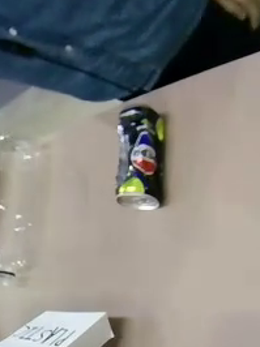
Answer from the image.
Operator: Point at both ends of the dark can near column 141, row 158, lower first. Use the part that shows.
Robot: column 140, row 209 and column 141, row 106
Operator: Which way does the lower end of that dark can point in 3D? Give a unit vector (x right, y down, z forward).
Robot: (-0.05, 0.93, -0.36)
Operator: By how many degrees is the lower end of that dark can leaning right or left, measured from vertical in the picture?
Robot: Left by 1°.
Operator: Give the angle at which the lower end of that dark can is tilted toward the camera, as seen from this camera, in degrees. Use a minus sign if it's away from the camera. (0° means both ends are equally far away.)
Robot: 23
